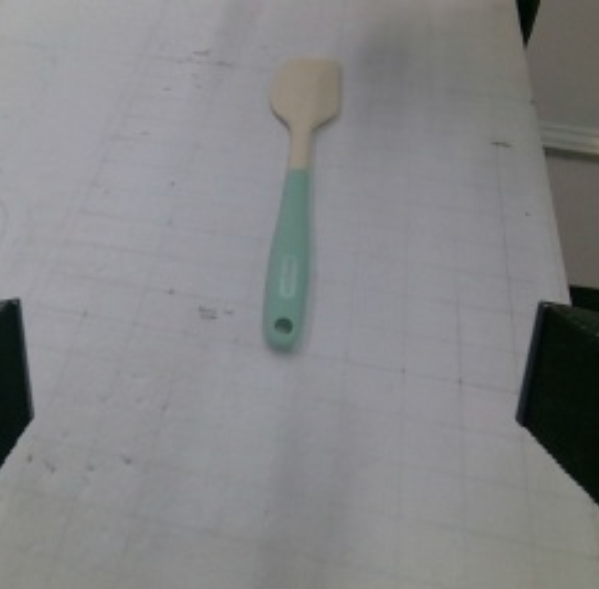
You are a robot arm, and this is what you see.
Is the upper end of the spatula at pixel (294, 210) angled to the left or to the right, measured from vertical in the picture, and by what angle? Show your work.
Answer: Ends: upper (310, 59); lower (279, 349)
Result: 6° right
